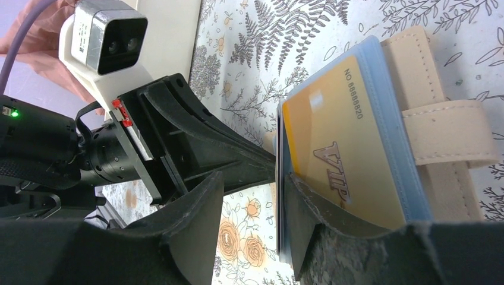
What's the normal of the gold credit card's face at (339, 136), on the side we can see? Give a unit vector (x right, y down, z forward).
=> (-0.81, -0.07, -0.58)
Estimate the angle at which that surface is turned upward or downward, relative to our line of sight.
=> 6° upward
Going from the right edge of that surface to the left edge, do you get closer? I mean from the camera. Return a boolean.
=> False
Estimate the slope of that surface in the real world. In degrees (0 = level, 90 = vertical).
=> 5°
